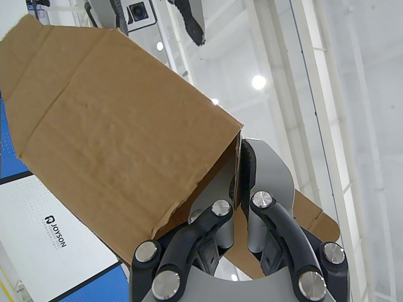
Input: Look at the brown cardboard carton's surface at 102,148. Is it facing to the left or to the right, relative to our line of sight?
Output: To the left.
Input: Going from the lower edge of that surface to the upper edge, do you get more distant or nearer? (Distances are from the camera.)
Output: More distant.
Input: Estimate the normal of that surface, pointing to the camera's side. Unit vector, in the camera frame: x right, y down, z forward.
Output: (-0.31, -0.21, -0.93)
